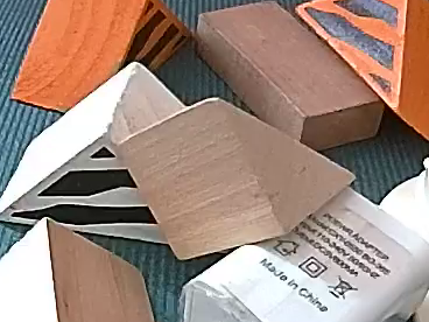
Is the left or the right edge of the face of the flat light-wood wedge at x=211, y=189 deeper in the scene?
Left.

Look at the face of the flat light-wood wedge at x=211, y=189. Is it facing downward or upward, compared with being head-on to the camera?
Down.

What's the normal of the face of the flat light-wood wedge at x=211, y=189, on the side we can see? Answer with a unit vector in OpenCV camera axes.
[-0.50, 0.20, -0.84]

